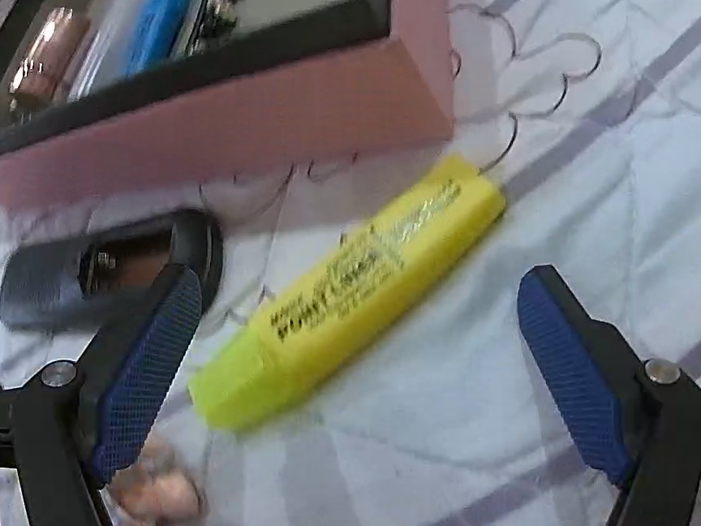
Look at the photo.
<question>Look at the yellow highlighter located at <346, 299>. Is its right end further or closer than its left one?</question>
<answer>closer</answer>
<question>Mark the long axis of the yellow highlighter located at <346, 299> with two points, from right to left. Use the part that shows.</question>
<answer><484, 173> and <201, 417></answer>
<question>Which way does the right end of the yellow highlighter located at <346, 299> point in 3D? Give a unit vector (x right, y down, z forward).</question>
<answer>[0.74, -0.66, -0.12]</answer>
